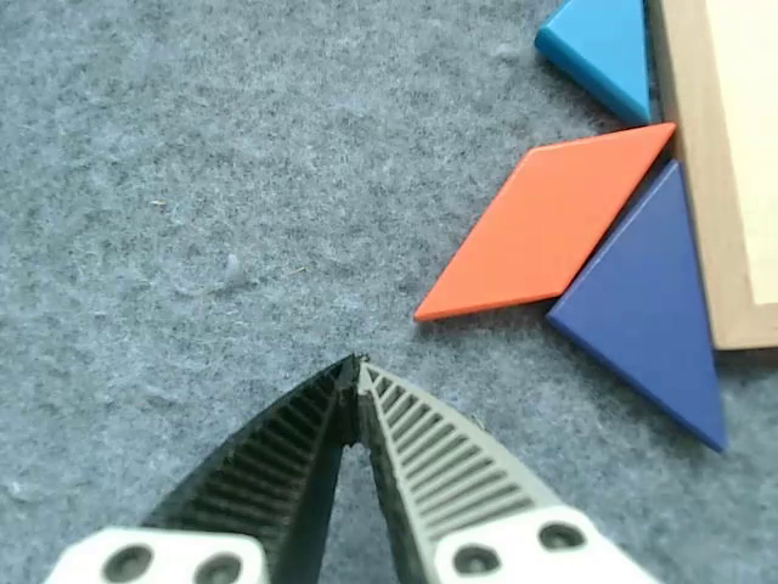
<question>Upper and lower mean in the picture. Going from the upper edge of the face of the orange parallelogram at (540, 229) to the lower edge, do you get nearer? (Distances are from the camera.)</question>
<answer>yes</answer>
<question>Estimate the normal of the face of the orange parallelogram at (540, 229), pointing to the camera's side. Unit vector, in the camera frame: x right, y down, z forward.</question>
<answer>(-0.13, -0.12, -0.98)</answer>
